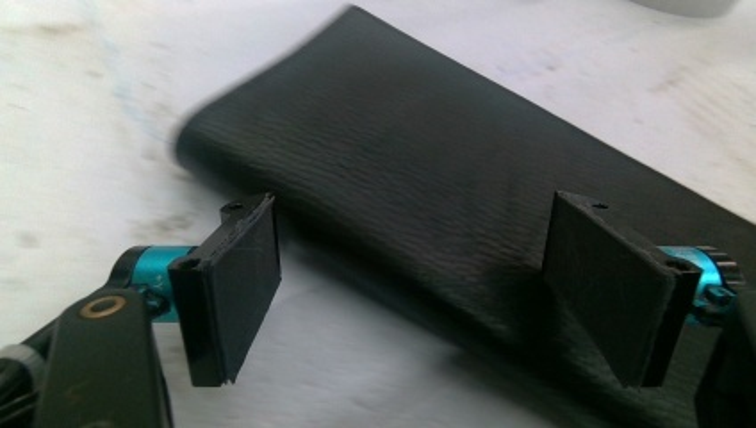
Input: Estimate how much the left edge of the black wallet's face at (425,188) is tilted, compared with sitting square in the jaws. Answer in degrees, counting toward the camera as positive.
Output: 12
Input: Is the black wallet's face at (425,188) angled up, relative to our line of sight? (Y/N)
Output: Y
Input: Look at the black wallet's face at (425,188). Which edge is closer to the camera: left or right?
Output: the left edge
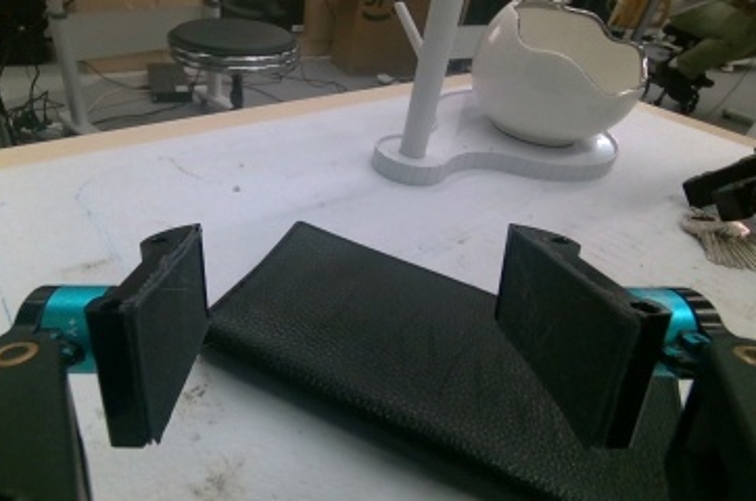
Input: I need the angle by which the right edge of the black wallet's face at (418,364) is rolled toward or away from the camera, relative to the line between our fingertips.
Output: 6° away from the camera
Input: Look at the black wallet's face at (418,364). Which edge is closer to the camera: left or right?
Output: the left edge
